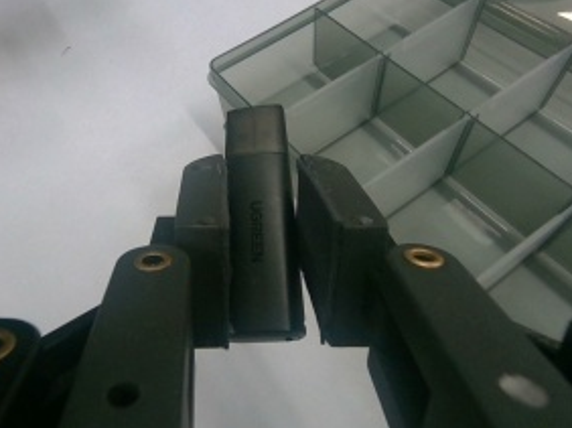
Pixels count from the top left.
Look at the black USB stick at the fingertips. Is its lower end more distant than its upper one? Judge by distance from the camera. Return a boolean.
false

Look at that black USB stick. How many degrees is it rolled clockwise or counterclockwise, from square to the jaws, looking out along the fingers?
counterclockwise by 2°

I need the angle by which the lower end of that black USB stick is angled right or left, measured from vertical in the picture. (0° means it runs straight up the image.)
right by 4°

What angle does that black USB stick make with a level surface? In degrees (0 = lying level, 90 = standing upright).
6°

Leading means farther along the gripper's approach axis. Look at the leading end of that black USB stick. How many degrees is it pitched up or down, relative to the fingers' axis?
up by 47°

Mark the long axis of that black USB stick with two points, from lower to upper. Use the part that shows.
column 268, row 340 and column 254, row 107

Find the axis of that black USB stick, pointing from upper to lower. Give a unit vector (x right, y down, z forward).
[0.08, 0.91, -0.41]

